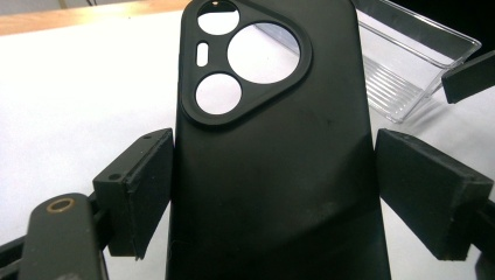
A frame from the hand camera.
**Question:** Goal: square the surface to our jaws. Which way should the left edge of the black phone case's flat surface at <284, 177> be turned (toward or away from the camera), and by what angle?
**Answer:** Turn it 1 degree toward the camera

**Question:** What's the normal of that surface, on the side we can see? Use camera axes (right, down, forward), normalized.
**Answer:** [-0.01, -0.26, -0.97]

